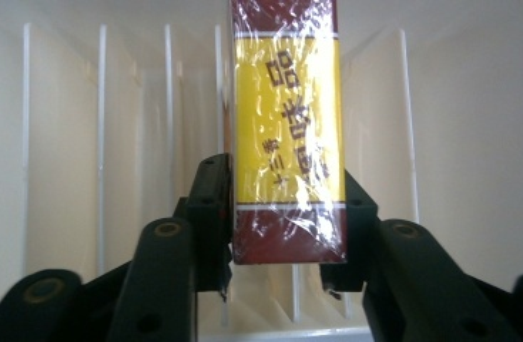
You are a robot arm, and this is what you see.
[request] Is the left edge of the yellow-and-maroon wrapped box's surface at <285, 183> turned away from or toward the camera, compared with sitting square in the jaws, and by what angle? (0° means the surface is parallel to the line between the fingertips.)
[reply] away from the camera by 4 degrees
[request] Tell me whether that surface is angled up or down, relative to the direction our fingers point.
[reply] up
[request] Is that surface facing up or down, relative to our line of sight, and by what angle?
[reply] down by 6 degrees
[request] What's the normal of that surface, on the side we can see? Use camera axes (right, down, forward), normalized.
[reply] x=0.00, y=0.06, z=-1.00
